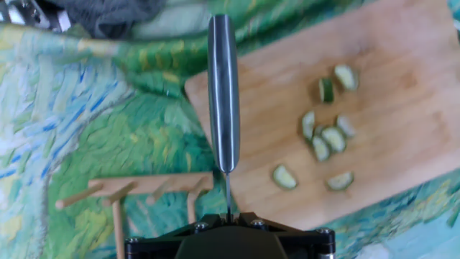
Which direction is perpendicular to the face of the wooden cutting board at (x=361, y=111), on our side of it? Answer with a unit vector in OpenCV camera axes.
x=-0.02, y=0.03, z=-1.00
